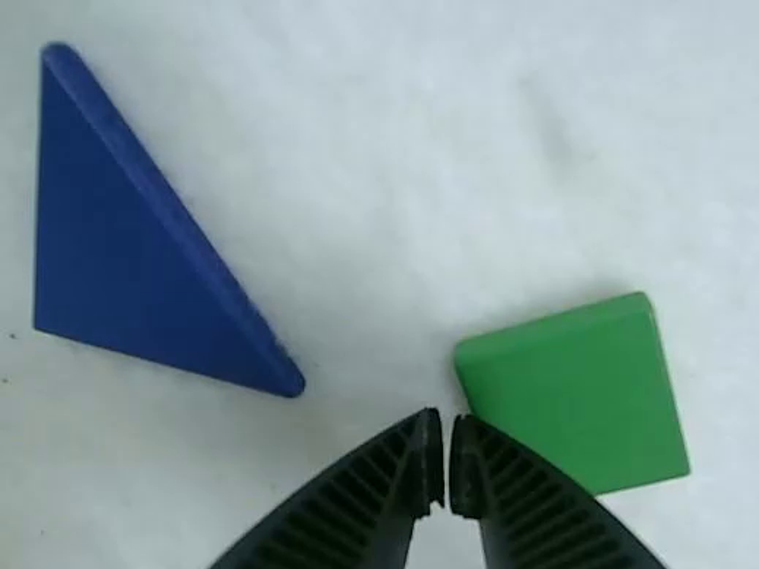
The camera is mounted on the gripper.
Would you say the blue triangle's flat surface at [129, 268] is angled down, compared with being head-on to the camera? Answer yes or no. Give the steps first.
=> Normal (right, down, forward): (-0.23, 0.29, -0.93)
Result: Yes.
